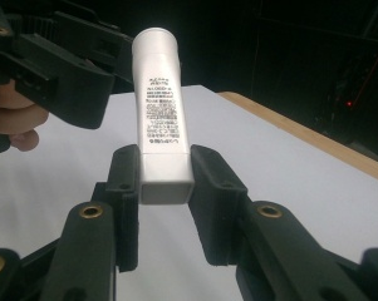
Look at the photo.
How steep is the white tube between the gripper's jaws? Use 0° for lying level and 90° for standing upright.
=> 24 degrees
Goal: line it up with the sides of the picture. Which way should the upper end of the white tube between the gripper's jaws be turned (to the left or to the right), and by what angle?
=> Turn it to the right by 4 degrees
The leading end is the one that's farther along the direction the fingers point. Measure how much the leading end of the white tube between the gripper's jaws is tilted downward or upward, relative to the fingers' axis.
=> Upward by 38 degrees
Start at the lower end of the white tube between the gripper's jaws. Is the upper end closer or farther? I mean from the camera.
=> Farther
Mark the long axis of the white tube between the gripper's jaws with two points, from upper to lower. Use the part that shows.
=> column 155, row 27 and column 167, row 204
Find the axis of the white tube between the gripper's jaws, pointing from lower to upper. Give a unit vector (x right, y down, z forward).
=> (-0.10, -0.83, 0.55)
